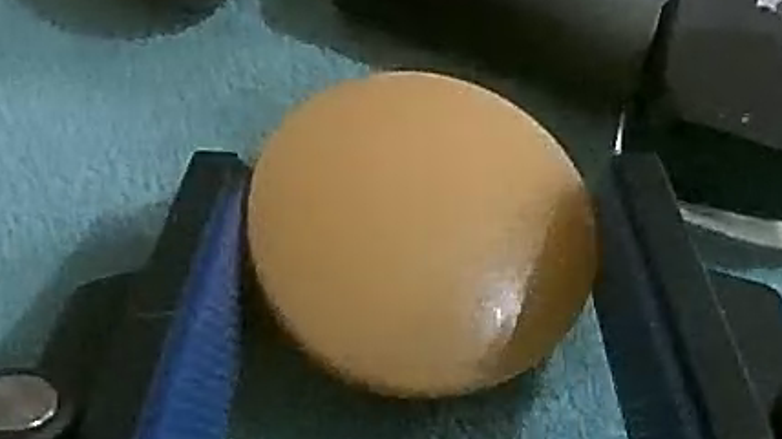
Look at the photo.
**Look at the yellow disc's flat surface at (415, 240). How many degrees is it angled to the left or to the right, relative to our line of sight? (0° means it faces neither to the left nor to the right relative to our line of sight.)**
11 degrees to the right

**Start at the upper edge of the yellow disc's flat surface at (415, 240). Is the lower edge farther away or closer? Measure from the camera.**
closer

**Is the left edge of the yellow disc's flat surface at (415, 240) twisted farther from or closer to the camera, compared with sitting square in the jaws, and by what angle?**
9 degrees closer to the camera

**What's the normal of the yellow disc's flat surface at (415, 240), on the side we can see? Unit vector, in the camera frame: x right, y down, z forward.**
[0.16, -0.33, -0.93]

